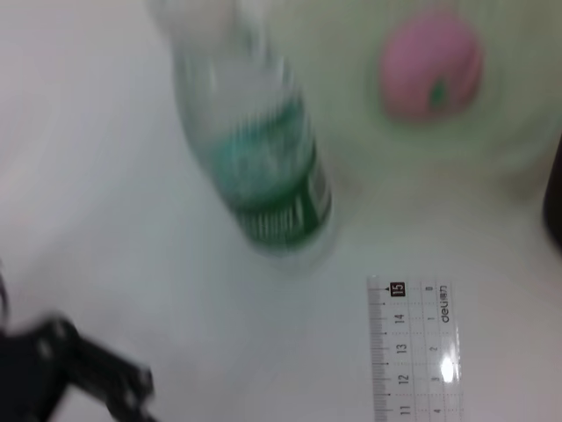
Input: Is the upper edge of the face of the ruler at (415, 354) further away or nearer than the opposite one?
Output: Further away
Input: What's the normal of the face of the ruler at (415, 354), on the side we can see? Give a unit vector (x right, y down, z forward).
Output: [-0.26, -0.47, -0.84]
